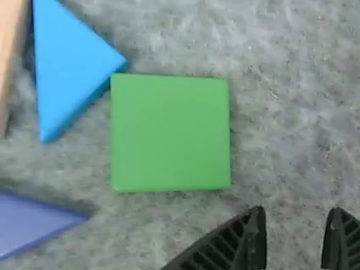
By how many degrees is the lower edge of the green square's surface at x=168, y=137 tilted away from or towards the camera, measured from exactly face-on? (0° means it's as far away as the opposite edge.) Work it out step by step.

Normal (right, down, forward): x=0.02, y=-0.17, z=-0.98
Result: Towards the camera by 10 deg.

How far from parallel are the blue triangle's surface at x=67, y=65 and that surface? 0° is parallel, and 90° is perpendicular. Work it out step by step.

Normal (right, down, forward): x=0.03, y=-0.15, z=-0.99
Other normal: x=0.02, y=-0.17, z=-0.98
Result: 1 deg.

